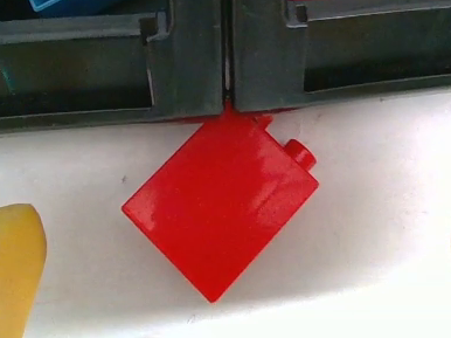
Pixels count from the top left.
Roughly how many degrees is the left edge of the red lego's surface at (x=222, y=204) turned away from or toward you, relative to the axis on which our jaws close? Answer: Toward me by 7 degrees.
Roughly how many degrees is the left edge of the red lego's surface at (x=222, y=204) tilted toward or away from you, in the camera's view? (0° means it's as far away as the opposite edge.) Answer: Toward me by 4 degrees.
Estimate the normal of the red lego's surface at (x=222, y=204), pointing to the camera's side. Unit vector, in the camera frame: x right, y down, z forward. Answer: [0.07, 0.05, -1.00]
